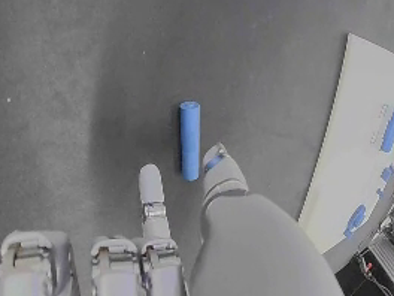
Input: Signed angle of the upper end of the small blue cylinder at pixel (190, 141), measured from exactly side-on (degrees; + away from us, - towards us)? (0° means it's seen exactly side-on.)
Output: -28
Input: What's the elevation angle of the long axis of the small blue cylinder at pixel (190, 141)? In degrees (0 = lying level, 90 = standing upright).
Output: 0 degrees
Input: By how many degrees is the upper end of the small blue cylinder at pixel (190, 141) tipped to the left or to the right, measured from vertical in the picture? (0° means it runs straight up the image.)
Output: left by 1 degree
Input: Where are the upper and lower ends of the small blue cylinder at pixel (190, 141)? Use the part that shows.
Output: (189, 102) and (191, 180)
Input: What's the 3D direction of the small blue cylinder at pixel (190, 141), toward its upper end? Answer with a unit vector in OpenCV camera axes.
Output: (0.00, -0.88, -0.48)
